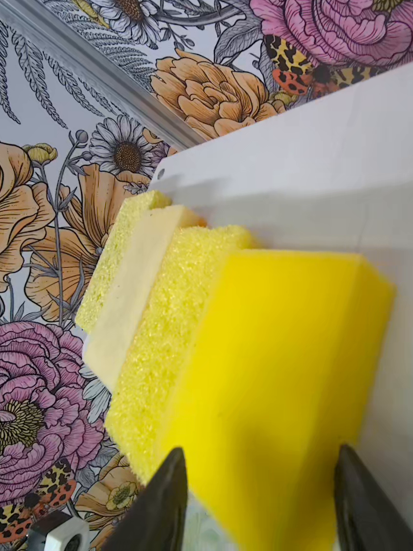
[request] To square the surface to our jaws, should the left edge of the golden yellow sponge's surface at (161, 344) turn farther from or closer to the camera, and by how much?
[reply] Turn it 43 deg closer to the camera.
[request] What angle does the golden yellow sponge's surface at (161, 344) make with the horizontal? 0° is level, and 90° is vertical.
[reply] 1 deg.
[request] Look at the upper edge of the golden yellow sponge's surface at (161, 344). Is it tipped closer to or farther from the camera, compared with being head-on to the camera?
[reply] Farther from the camera.
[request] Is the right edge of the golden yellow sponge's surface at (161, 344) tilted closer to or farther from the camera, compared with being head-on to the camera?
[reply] Closer to the camera.
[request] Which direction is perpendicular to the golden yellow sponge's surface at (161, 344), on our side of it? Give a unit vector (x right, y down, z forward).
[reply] (-0.77, -0.36, -0.52)
